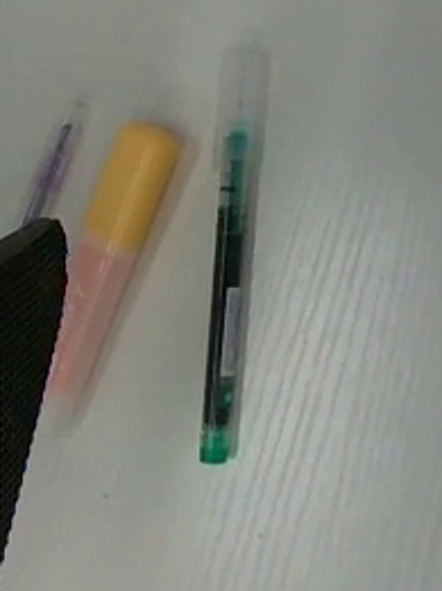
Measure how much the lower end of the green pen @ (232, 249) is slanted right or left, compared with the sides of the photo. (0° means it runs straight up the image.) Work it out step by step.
Ends: lower (218, 463); upper (245, 47)
Result: 4 degrees left.
